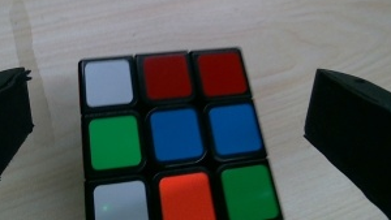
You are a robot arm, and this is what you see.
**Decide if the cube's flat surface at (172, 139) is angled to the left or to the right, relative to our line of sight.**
Right.

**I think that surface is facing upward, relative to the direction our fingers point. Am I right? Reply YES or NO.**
YES

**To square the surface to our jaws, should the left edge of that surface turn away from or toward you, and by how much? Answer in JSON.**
{"turn": "away", "degrees": 4}

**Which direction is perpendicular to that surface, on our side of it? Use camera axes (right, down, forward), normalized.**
(0.23, -0.20, -0.95)

